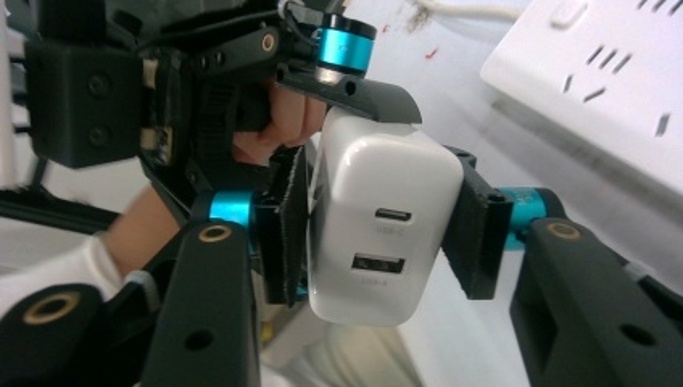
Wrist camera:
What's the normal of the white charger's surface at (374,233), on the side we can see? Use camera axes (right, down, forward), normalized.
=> [-0.05, 0.38, -0.92]
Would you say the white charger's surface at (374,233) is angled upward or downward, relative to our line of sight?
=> Down
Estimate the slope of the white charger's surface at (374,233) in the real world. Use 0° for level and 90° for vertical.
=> 66 deg
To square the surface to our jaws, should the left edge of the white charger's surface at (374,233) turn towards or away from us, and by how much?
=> Turn it towards us by 3 deg
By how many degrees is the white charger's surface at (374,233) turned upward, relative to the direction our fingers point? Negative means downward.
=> -5
